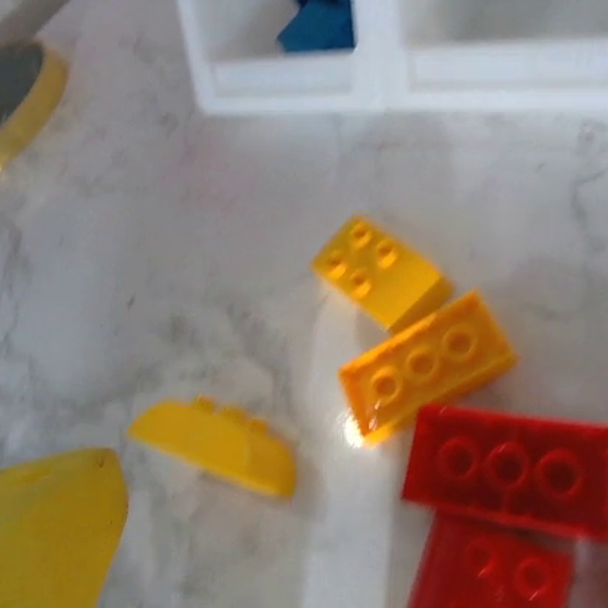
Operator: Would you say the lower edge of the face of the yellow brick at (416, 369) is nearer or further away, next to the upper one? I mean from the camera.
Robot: nearer
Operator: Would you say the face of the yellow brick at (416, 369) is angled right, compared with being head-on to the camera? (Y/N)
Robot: N
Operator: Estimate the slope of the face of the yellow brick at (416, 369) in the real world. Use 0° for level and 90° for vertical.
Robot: 1°
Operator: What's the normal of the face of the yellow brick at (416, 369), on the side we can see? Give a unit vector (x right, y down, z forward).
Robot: (-0.51, -0.43, -0.75)
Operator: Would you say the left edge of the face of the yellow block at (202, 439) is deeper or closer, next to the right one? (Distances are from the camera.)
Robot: deeper
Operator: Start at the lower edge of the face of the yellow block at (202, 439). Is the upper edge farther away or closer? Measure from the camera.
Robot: farther away
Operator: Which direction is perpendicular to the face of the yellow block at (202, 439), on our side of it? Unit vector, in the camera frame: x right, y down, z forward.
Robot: (-0.48, -0.43, -0.77)
